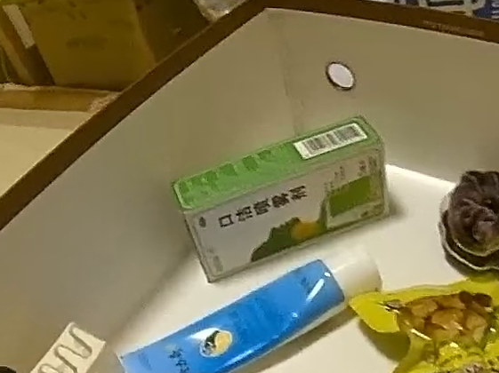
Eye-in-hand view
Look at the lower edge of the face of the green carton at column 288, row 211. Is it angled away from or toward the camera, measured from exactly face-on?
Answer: Away from the camera
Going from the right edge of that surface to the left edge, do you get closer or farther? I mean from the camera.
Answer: Closer
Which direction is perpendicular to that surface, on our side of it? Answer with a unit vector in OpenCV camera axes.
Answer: x=0.30, y=0.55, z=-0.78
